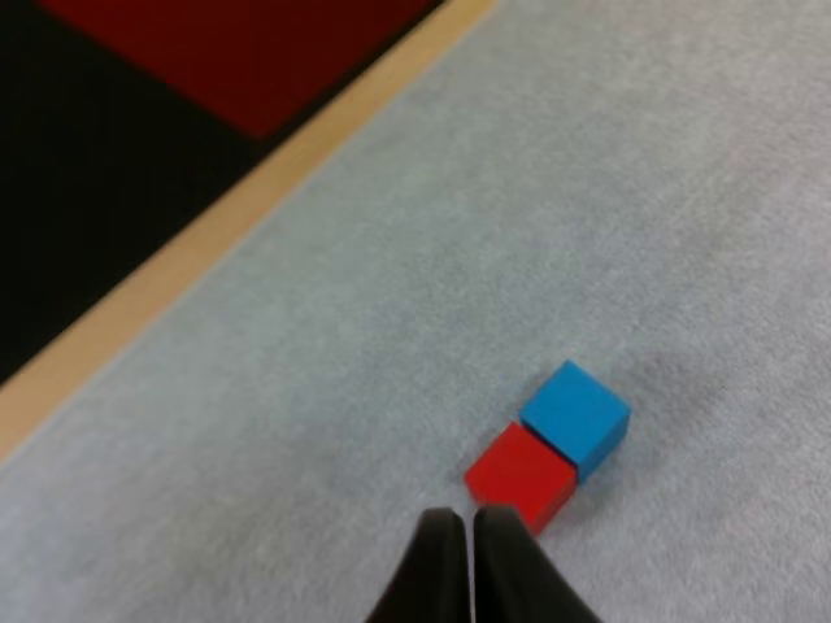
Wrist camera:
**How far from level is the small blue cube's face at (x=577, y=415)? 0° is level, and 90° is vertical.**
1°

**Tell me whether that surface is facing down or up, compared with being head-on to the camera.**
up

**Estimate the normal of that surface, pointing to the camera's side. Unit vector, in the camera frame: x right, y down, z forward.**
[-0.16, -0.47, -0.87]

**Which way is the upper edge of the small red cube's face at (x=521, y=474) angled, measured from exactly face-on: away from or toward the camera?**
away

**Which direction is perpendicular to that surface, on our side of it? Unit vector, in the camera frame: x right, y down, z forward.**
[-0.19, -0.43, -0.88]

